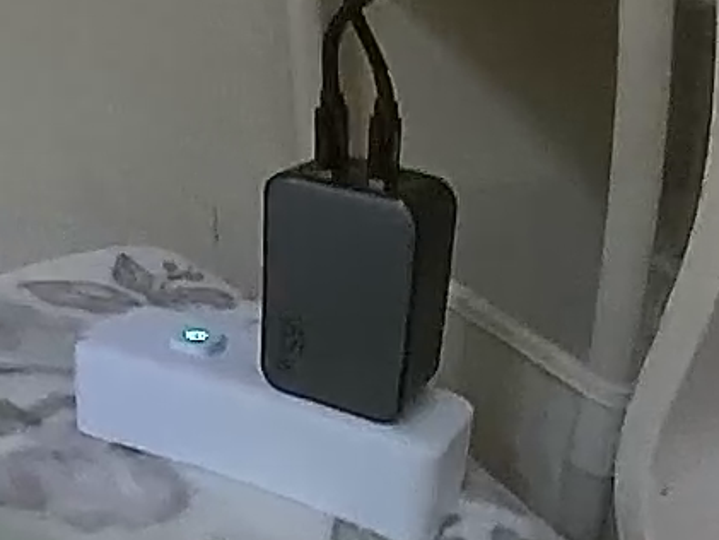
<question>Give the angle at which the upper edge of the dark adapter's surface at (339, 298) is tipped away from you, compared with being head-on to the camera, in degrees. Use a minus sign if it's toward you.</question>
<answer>-20</answer>
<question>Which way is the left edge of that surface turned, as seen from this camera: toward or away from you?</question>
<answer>away</answer>
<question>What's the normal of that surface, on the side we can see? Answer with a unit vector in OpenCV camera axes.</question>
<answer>[-0.28, 0.30, -0.91]</answer>
